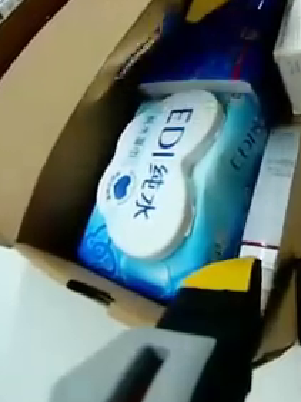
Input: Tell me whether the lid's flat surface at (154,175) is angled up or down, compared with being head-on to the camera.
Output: Up
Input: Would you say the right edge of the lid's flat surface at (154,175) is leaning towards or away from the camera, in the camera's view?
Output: Towards
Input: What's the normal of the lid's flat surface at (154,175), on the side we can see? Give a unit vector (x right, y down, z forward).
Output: (-0.55, -0.39, -0.73)
